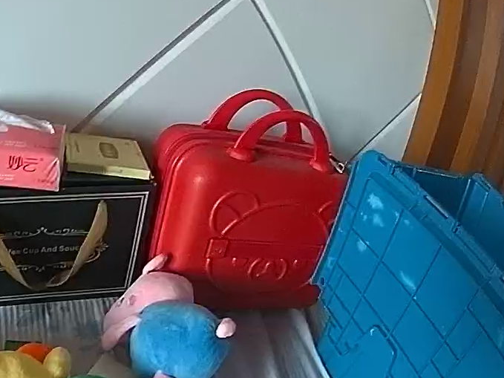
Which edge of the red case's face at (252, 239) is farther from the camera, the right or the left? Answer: right
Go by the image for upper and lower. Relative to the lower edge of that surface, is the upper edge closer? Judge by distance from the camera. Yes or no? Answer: yes
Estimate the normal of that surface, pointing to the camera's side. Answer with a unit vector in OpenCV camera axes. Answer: [0.45, 0.45, -0.77]
